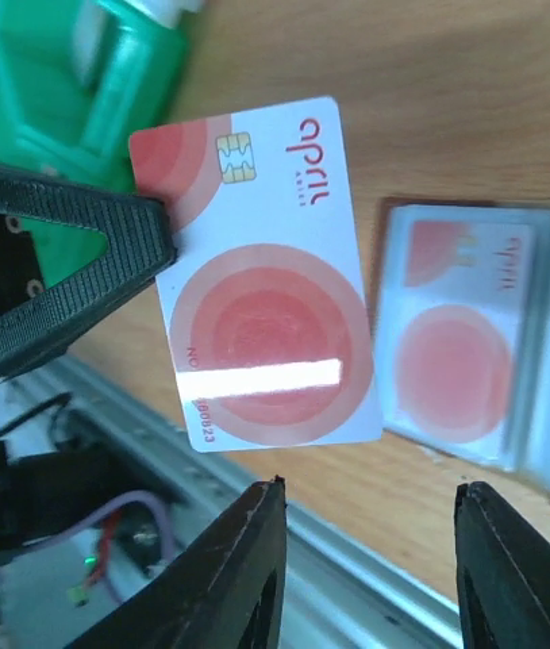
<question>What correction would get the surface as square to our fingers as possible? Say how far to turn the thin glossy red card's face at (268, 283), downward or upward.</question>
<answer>Turn it down by 15 degrees.</answer>
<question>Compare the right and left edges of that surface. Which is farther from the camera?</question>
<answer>Left.</answer>
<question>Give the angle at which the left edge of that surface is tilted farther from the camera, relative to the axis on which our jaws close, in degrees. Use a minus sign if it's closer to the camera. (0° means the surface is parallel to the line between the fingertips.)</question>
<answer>9</answer>
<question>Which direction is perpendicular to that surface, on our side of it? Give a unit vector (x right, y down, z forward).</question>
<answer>[-0.32, 0.19, -0.93]</answer>
